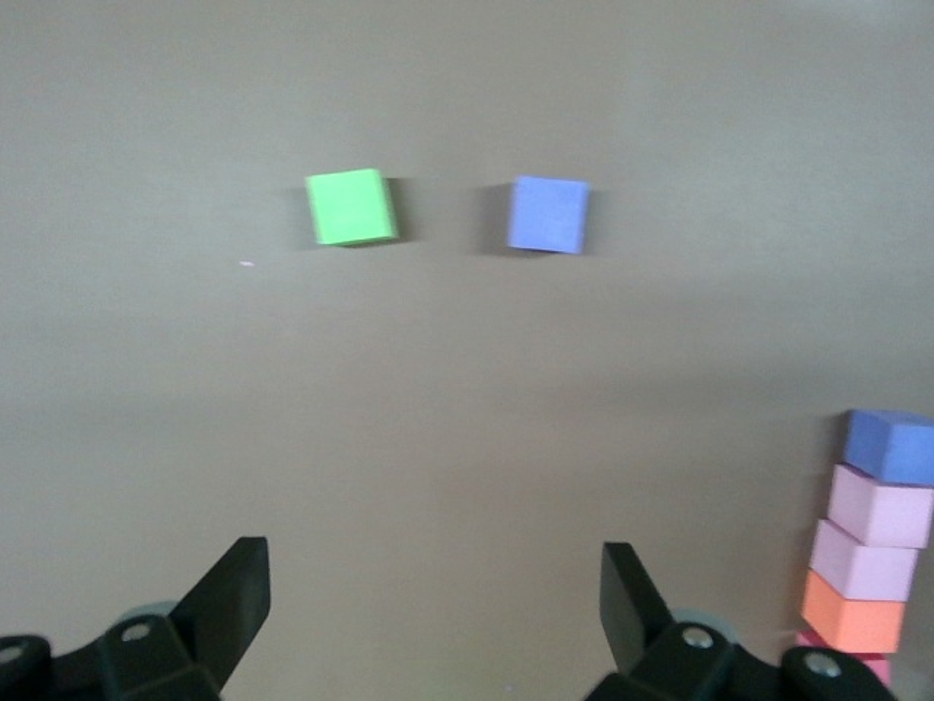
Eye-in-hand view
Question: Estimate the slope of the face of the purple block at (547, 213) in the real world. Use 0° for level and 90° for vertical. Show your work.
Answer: Normal (right, down, forward): (-0.01, 0.17, -0.99)
Up: (0.00, 0.16, -0.99)
Result: 1 degree.

